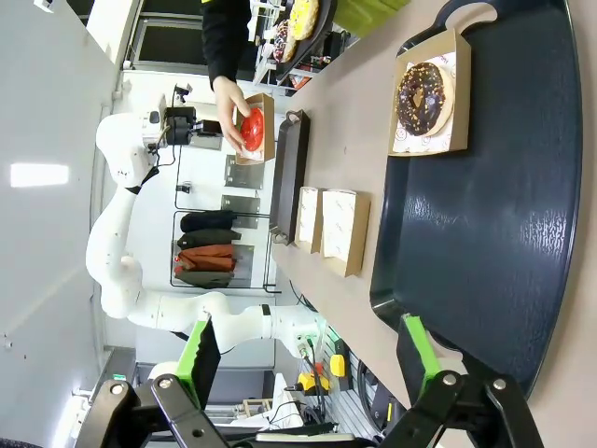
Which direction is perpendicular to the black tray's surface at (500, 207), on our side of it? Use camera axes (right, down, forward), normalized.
[-0.95, -0.07, -0.29]
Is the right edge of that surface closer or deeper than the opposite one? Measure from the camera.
closer
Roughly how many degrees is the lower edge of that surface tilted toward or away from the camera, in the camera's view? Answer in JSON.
{"direction": "toward", "degrees": 8}
